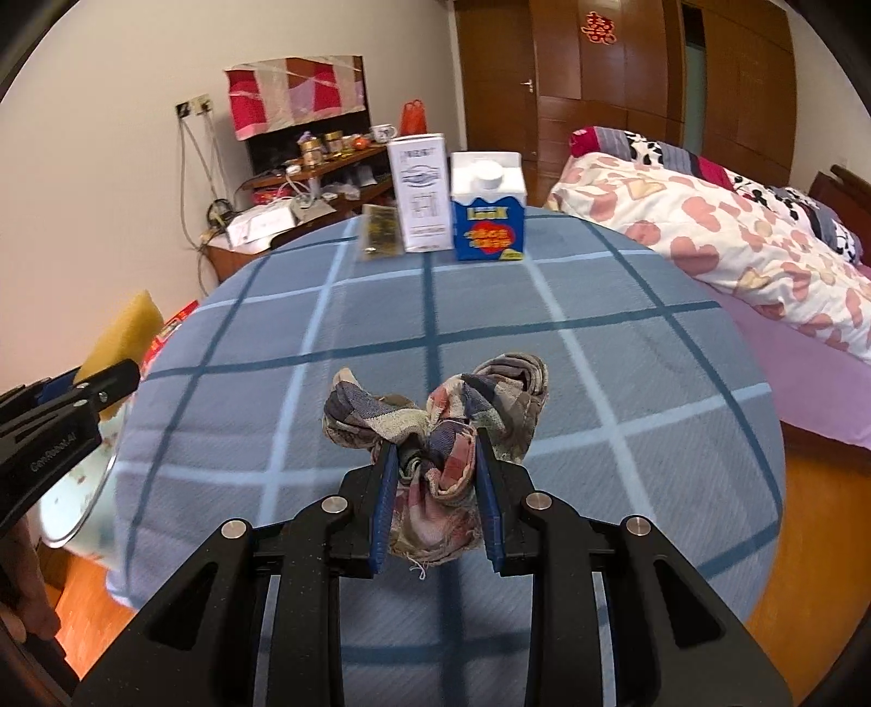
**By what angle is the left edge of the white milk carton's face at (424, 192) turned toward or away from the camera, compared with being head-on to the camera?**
1 deg away

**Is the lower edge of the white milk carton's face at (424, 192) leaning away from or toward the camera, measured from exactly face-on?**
away

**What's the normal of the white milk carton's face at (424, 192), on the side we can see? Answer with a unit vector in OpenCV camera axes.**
x=0.01, y=0.70, z=-0.71

